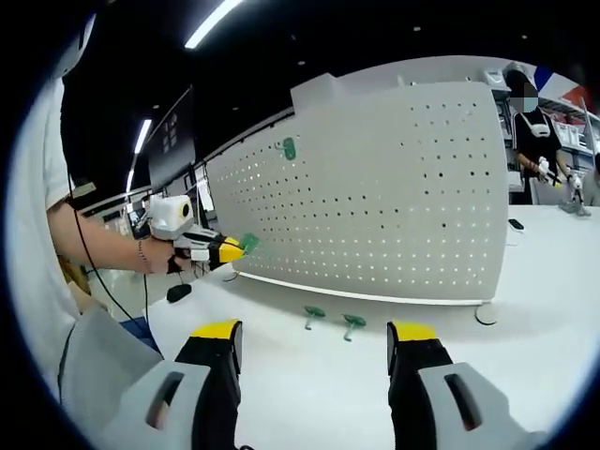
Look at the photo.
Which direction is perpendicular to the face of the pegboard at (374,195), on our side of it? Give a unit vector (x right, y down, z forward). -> [-0.57, 0.30, -0.76]
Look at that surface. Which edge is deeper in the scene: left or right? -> Left.
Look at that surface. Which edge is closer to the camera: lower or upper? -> Upper.
